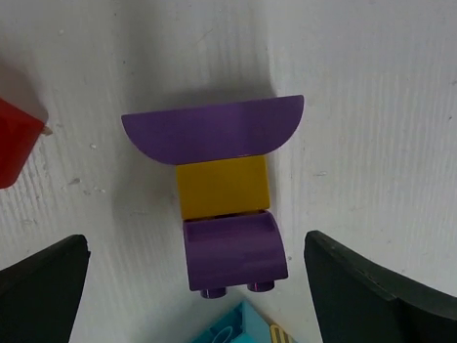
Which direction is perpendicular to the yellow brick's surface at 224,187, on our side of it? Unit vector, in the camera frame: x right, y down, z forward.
(0.11, 0.05, -0.99)

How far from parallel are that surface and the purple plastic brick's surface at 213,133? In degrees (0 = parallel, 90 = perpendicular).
5 degrees

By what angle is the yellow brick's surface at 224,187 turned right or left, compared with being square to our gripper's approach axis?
Right by 5 degrees

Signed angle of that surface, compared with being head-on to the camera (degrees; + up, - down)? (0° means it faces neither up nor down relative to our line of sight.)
-5

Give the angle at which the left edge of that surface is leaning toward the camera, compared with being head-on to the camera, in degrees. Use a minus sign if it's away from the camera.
6

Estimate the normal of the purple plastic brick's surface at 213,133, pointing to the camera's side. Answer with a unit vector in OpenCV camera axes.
(0.10, -0.03, -0.99)

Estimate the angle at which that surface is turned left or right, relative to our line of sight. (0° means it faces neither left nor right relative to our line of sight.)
Right by 3 degrees

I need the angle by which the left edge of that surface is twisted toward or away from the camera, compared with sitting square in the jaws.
Toward the camera by 3 degrees

